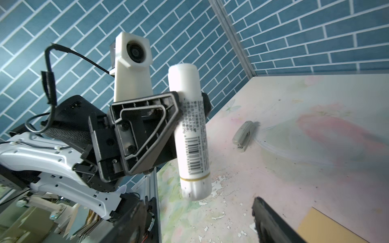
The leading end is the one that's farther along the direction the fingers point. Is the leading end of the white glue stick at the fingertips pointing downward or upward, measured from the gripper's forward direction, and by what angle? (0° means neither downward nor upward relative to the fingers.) Upward by 68°.
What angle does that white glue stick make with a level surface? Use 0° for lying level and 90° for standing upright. 48°.
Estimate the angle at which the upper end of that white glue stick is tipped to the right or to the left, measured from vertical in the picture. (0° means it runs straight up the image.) To the left by 3°.
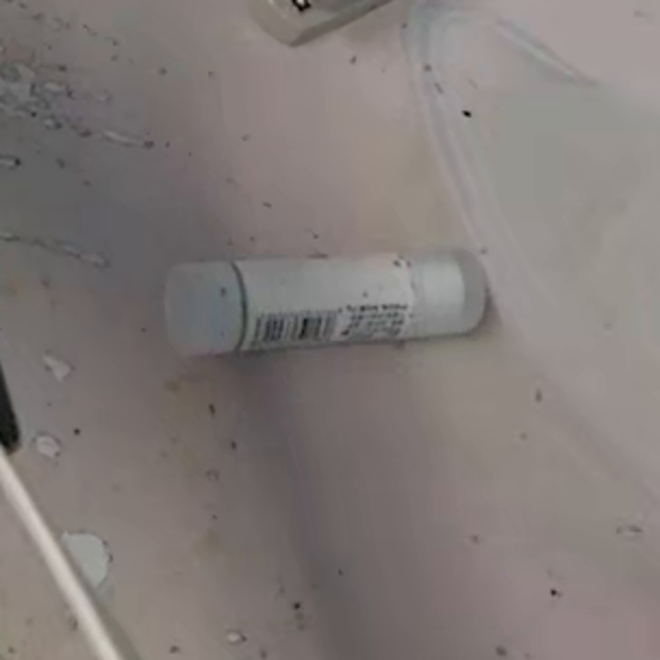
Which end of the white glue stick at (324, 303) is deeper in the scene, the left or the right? The right end.
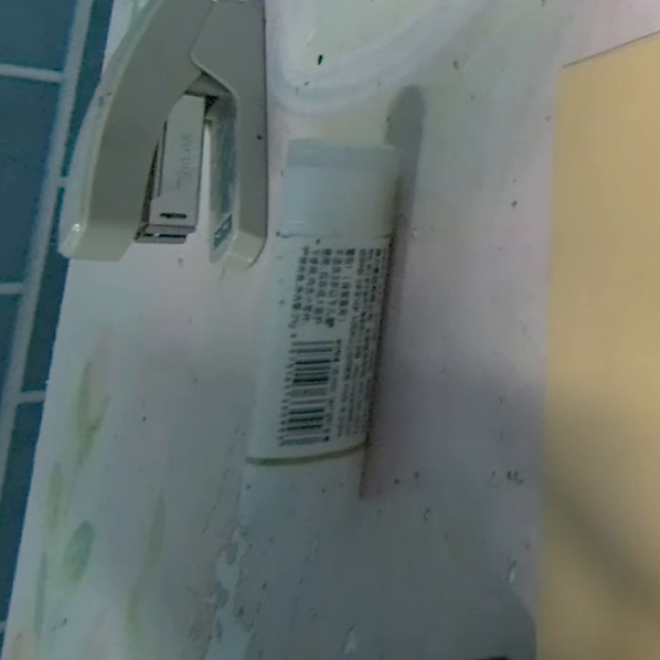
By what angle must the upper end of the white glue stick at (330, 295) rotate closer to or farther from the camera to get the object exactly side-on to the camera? Turn it farther from the camera by 3°.
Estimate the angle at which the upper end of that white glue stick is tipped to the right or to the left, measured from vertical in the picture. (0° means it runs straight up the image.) To the right by 7°.
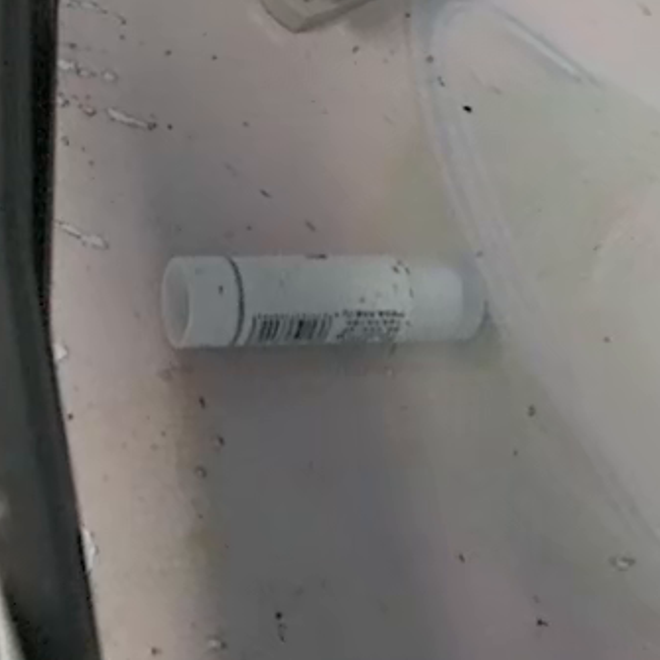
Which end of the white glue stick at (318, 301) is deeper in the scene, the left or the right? The right end.
